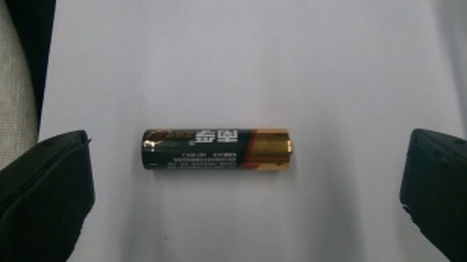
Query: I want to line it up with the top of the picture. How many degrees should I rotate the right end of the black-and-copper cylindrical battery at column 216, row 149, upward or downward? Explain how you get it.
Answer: Ends: right column 291, row 147; left column 141, row 150
Result: turn it 1° down
